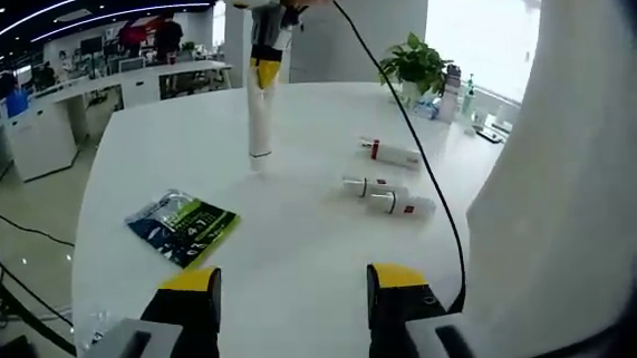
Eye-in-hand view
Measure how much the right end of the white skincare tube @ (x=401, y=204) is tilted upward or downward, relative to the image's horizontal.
Downward by 7 degrees
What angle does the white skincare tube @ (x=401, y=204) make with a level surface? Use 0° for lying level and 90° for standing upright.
2 degrees
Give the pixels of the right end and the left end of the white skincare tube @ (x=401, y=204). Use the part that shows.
(x=435, y=208) and (x=367, y=200)
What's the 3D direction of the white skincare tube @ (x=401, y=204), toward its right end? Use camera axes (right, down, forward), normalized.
x=0.99, y=0.14, z=-0.09
